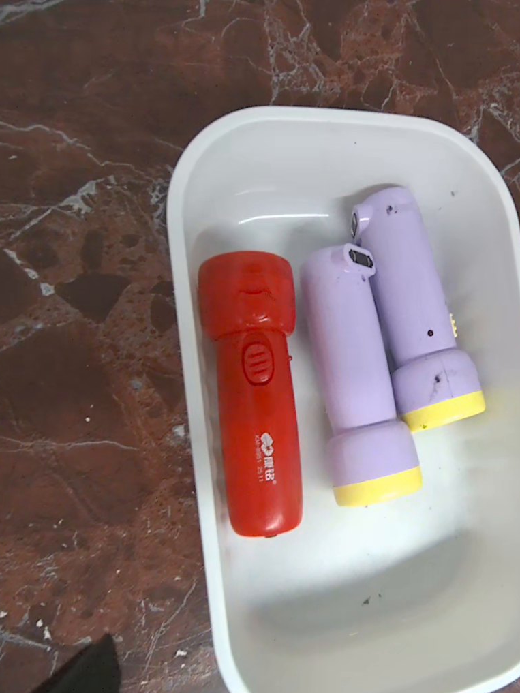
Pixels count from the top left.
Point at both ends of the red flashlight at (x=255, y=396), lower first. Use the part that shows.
(x=267, y=537) and (x=244, y=252)
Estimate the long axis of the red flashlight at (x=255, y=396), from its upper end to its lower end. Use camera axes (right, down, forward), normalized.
[0.08, 0.98, -0.16]
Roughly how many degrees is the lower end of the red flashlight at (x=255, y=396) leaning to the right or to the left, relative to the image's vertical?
right by 5 degrees
